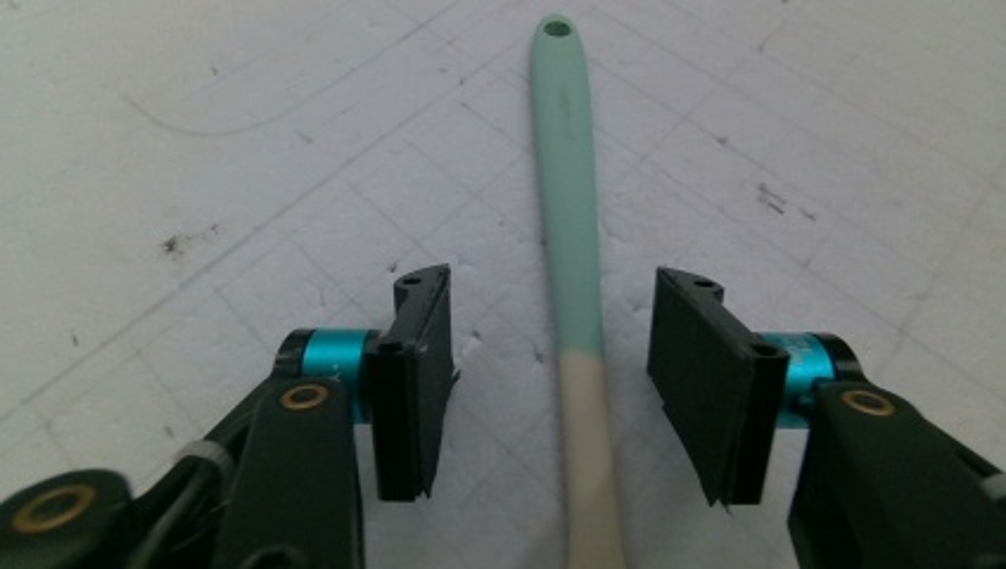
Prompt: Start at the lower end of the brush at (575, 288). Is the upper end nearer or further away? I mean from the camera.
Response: Further away.

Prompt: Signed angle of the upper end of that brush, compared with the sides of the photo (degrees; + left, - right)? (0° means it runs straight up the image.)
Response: 5

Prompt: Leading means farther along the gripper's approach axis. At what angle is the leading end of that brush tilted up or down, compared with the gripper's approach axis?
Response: 46 degrees up.

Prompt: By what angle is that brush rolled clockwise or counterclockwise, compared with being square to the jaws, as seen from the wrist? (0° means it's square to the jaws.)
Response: 1 degree counterclockwise.

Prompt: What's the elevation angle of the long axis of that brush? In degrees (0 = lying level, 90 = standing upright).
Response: 0 degrees.

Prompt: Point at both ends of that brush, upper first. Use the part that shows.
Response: (551, 15) and (599, 567)

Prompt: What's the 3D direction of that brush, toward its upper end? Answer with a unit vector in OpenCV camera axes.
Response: (-0.02, -0.90, 0.44)

